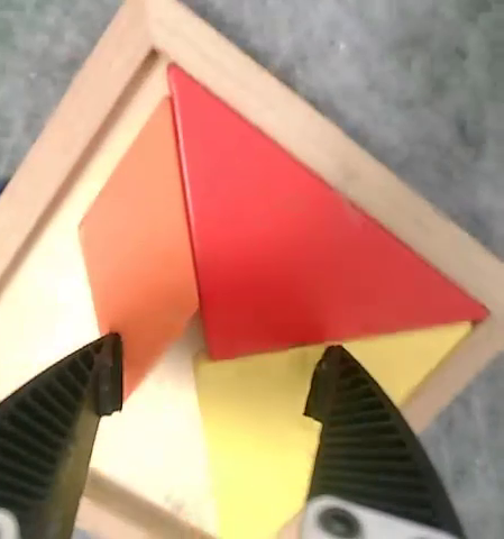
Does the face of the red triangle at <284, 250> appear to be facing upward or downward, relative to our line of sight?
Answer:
Downward.
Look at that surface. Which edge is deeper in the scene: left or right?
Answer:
The right edge.
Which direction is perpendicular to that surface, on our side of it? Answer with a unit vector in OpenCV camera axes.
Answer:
(0.17, 0.28, -0.94)
